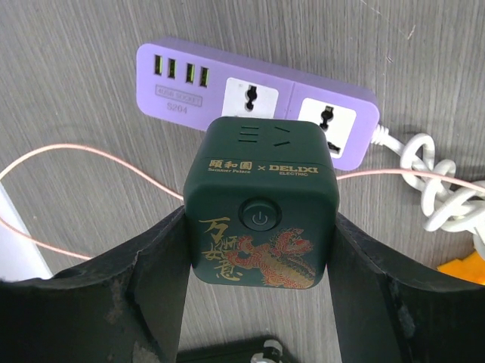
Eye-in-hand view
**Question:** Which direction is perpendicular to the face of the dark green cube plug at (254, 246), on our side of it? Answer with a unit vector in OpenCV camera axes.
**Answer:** x=-0.10, y=0.53, z=-0.84

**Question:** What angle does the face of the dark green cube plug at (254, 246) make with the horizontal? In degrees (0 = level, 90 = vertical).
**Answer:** 9 degrees

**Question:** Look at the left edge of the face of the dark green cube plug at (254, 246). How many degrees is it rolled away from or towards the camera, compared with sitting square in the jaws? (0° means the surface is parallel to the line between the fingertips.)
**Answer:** 2 degrees away

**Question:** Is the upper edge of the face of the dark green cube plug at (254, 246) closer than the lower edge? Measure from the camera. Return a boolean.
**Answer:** True

